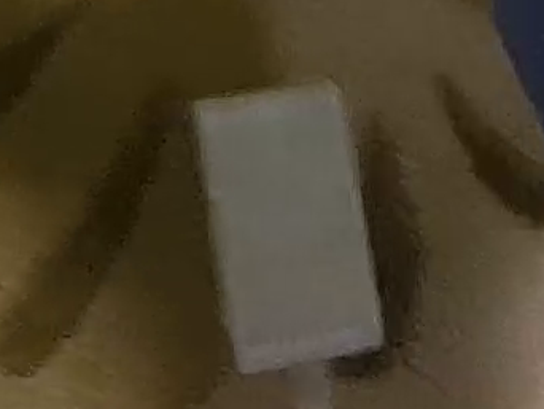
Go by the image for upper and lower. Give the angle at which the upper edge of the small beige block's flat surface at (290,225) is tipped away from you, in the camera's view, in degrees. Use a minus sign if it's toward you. -4
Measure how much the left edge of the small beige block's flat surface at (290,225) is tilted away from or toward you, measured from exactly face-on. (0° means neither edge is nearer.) 7° toward
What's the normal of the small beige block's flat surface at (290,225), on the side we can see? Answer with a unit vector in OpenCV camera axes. (0.10, 0.05, -0.99)
